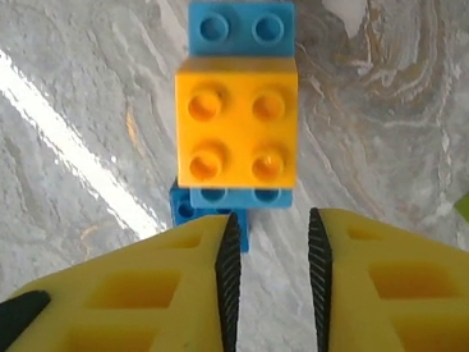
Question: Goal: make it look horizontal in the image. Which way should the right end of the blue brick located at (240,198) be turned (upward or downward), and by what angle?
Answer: 0°

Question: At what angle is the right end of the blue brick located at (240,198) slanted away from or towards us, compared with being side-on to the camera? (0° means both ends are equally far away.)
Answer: towards us by 11°

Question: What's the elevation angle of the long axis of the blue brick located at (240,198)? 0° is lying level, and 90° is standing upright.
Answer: 7°

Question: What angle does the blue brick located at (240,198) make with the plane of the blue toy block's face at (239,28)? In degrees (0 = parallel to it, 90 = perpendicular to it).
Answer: 7°

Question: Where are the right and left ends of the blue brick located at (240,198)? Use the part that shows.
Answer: (292,198) and (189,198)

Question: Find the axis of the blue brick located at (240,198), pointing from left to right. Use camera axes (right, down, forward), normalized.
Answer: x=0.98, y=0.01, z=-0.20

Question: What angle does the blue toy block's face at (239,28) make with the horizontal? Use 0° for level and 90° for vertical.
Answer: 7°

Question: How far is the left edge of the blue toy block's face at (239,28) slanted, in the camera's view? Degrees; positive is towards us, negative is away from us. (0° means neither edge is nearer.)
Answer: -4

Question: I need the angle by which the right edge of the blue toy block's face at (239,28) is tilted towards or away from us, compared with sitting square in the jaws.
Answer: towards us by 1°

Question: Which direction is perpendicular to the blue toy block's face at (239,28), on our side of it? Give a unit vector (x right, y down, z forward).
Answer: x=-0.08, y=0.23, z=-0.97

